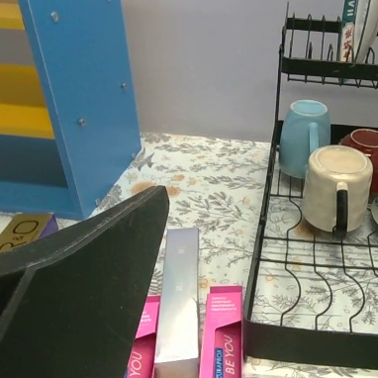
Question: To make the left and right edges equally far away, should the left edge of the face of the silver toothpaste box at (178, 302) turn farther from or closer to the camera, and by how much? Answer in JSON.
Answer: {"turn": "closer", "degrees": 6}

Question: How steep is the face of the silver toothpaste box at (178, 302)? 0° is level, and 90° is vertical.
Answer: 1°

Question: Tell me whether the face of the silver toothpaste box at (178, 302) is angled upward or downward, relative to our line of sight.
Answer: Up

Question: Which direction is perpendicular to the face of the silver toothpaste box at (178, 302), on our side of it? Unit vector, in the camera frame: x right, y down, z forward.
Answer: [-0.05, -0.79, -0.61]

